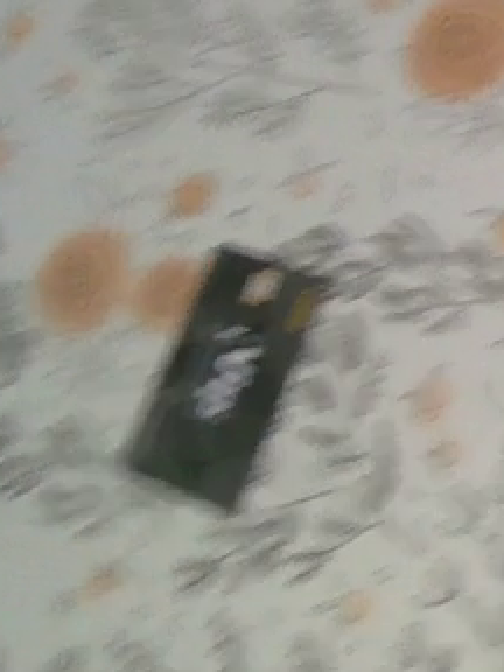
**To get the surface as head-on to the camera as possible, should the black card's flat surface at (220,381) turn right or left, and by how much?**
Turn it right by 41°

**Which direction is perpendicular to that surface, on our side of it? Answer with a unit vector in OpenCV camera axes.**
[-0.63, -0.18, -0.76]

